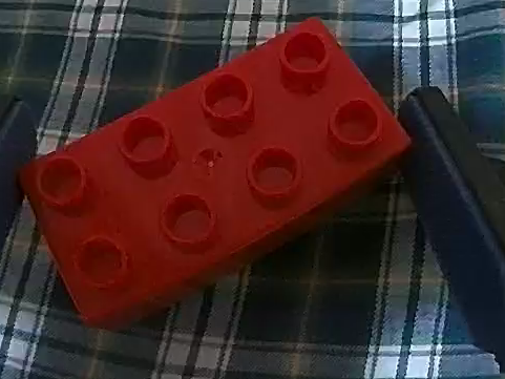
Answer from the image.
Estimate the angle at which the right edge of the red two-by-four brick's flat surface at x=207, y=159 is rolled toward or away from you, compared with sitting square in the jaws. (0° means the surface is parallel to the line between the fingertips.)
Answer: Toward by 1 degree.
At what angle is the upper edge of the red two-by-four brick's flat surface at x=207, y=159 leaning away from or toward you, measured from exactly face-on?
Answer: Away by 14 degrees.
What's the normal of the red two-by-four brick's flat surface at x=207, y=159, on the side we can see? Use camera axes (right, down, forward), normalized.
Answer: (0.04, -0.20, -0.98)
